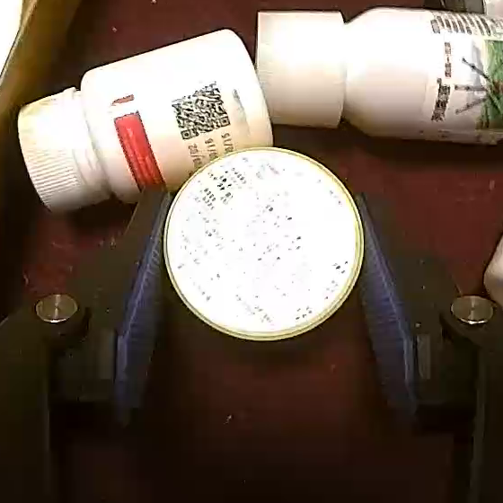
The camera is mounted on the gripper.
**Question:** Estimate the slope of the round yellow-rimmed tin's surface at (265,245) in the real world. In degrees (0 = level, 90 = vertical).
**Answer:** 5°

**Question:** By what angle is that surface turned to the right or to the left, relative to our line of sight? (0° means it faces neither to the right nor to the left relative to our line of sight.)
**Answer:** to the left by 2°

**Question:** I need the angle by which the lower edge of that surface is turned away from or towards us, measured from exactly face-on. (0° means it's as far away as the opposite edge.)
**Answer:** towards us by 12°

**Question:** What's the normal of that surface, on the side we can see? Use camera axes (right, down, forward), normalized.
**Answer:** [-0.05, -0.19, -0.98]

